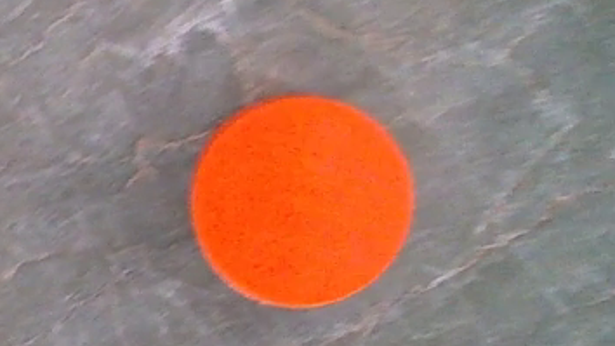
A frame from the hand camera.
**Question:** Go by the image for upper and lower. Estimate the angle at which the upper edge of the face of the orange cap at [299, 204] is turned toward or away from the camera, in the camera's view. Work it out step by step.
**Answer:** Normal (right, down, forward): [0.15, 0.12, -0.98]
Result: toward the camera by 9 deg

